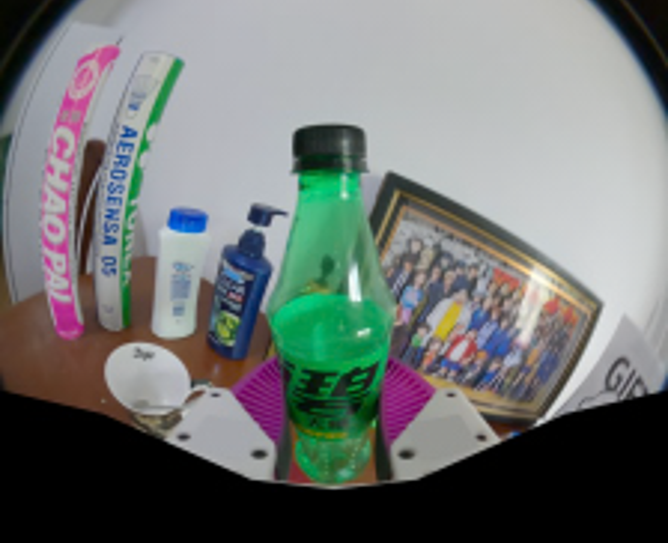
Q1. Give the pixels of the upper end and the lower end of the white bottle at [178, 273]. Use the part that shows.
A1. [191, 208] and [172, 339]

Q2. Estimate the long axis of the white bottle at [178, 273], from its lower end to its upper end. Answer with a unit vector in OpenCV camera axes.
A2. x=0.37, y=-0.87, z=-0.31

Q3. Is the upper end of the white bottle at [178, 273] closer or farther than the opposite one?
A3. closer

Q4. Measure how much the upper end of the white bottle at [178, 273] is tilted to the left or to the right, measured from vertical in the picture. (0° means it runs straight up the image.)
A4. 8° right

